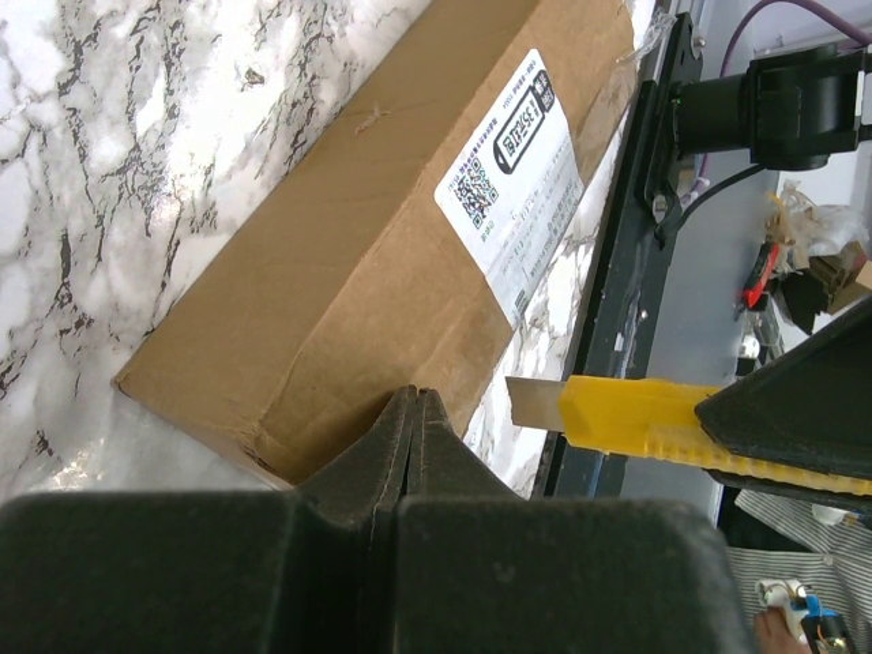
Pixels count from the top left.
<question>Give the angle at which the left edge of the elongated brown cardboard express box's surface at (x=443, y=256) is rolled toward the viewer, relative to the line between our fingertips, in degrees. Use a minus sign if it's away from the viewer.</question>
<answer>48</answer>
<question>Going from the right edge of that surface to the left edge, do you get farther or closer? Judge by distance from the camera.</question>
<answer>closer</answer>
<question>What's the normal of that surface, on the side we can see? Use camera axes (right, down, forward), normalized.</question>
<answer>[0.74, 0.09, -0.67]</answer>
